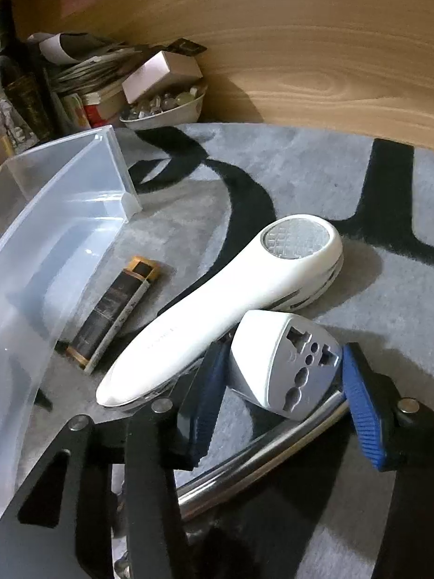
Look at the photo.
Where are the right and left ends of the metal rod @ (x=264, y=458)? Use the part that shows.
(x=347, y=396) and (x=174, y=509)

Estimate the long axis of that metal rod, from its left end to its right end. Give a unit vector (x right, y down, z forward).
x=0.85, y=-0.53, z=0.08

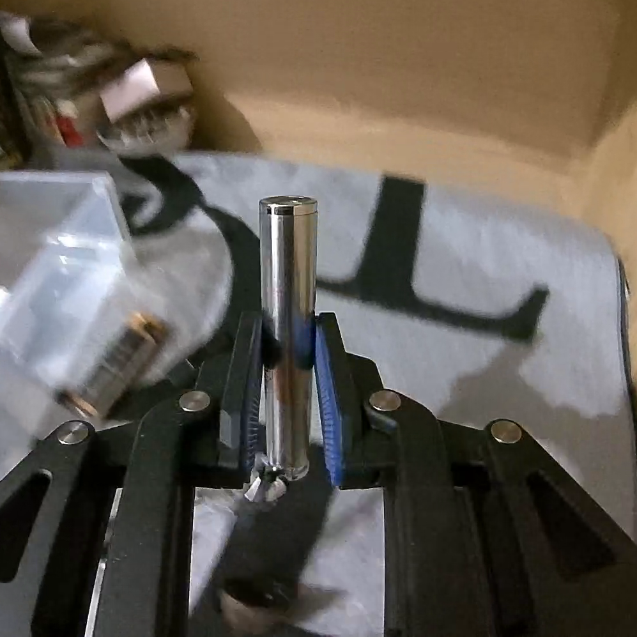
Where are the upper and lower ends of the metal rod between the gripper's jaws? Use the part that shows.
(x=289, y=196) and (x=286, y=480)

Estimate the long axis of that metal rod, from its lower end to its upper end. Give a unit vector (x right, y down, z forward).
x=0.03, y=-0.94, z=-0.35

